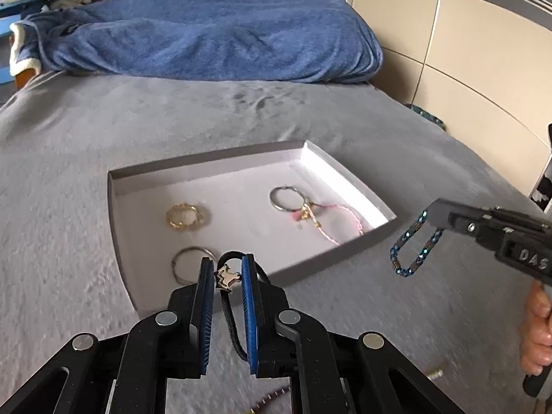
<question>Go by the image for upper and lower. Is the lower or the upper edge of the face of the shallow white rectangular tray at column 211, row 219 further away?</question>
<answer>the upper edge</answer>
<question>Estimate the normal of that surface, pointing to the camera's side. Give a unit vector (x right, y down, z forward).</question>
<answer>(0.20, -0.75, -0.63)</answer>
